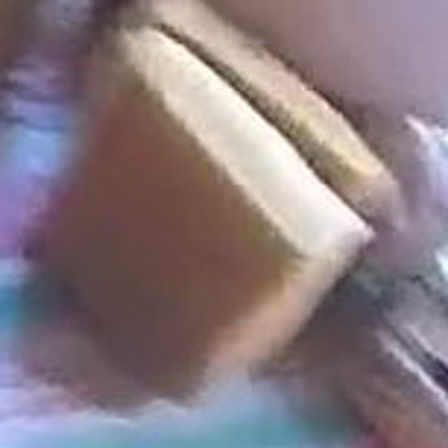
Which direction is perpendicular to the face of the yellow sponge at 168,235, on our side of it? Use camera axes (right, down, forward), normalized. (-0.39, 0.35, -0.85)
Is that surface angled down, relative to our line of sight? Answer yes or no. Yes.
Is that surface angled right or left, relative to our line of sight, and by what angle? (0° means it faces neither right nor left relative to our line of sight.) Left by 27 degrees.
